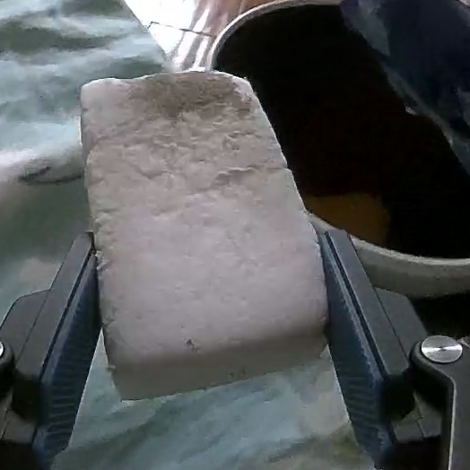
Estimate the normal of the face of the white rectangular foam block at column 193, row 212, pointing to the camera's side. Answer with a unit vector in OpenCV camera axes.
(0.08, -0.54, -0.84)
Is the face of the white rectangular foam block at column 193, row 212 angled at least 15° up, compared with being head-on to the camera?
yes
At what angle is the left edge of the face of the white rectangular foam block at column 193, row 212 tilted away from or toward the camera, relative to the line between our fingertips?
2° toward the camera
